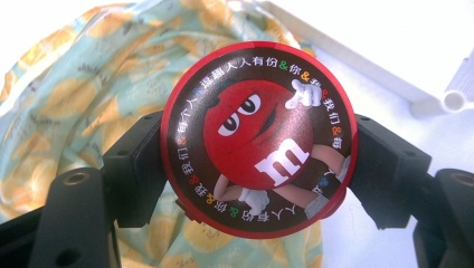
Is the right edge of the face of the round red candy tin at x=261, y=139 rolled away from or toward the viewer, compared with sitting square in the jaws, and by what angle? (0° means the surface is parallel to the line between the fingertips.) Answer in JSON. {"direction": "toward", "degrees": 1}
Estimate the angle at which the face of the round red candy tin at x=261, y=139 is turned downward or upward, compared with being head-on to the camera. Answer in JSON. {"direction": "down", "degrees": 4}
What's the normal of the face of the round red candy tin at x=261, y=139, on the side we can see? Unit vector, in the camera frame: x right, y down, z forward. [-0.02, 0.05, -1.00]
